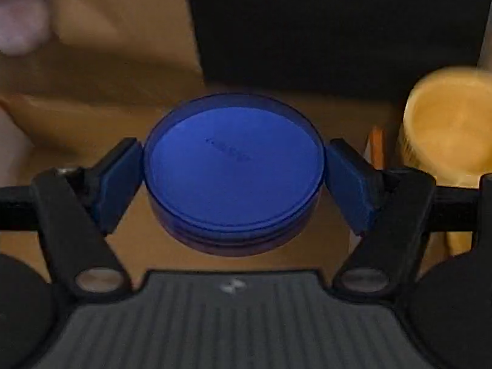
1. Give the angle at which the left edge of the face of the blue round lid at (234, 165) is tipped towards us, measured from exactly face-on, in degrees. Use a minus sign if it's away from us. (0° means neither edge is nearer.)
-5
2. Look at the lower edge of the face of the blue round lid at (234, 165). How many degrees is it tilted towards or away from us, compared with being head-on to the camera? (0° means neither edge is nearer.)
37° towards
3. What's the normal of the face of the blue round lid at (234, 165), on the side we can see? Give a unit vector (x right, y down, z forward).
x=-0.05, y=-0.57, z=-0.82
